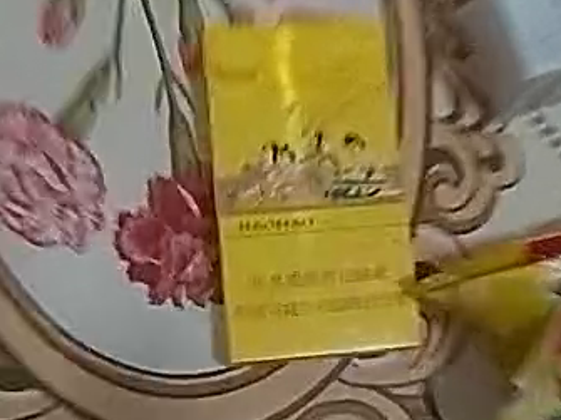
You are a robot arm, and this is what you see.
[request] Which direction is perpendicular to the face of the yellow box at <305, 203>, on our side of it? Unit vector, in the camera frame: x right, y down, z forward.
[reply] x=0.12, y=-0.21, z=-0.97
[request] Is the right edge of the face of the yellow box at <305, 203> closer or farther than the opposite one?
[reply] Farther
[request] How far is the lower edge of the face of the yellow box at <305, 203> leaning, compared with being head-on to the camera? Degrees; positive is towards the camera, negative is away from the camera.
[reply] 13
